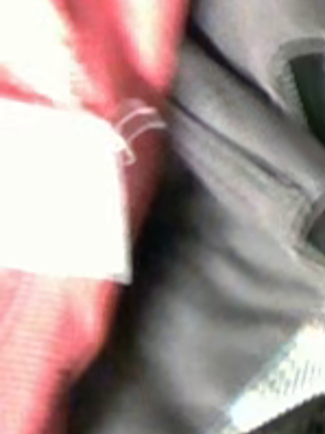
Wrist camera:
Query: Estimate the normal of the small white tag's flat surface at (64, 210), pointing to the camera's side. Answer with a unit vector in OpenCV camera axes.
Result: (-0.60, 0.16, -0.79)
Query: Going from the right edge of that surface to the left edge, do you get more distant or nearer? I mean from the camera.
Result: more distant
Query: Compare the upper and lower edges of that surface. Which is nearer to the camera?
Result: upper
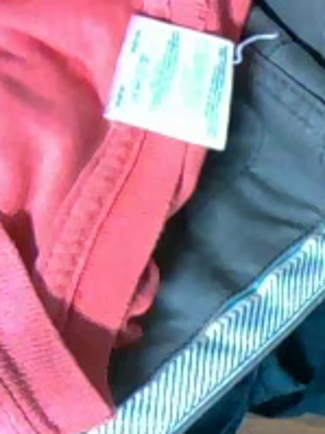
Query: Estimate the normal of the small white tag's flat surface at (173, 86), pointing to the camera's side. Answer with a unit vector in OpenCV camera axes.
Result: (-0.45, -0.08, -0.89)
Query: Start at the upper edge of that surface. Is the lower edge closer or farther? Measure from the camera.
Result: closer
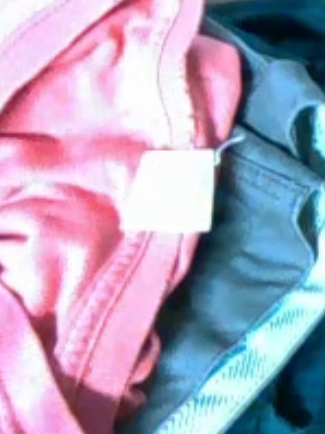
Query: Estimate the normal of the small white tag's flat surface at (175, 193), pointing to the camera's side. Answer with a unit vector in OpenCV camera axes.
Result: (-0.55, -0.15, -0.82)
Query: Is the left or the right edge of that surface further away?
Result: left
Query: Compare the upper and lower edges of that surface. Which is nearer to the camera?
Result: lower
